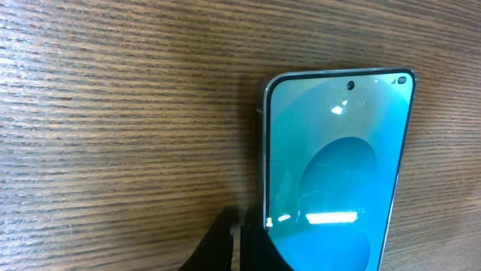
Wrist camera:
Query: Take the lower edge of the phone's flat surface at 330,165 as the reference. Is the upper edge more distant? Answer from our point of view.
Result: No
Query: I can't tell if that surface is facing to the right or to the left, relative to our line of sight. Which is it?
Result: Right
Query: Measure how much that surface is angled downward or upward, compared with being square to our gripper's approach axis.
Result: 9° up
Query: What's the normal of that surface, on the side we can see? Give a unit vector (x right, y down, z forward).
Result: x=0.32, y=0.28, z=-0.91
